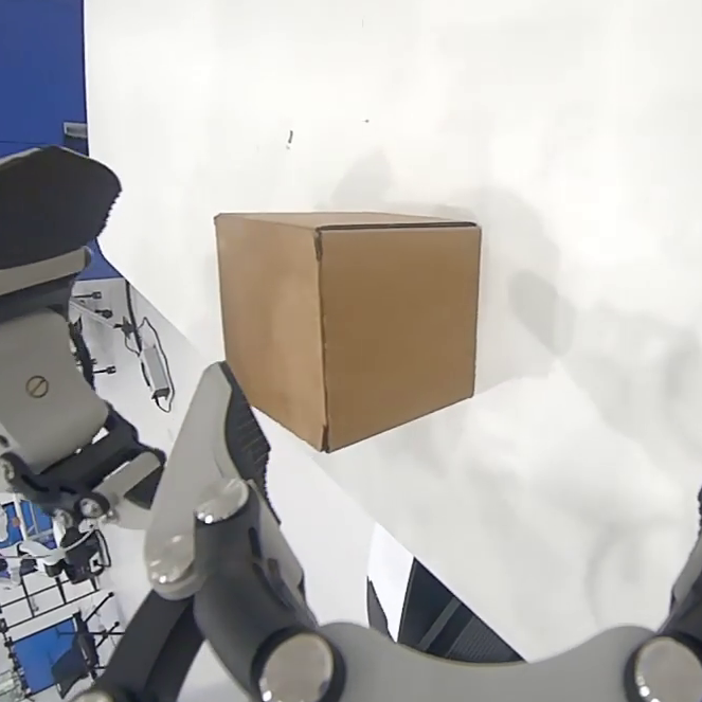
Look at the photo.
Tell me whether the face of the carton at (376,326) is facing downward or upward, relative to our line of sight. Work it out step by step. Normal (right, down, forward): [0.56, 0.25, -0.79]
Result: Downward.
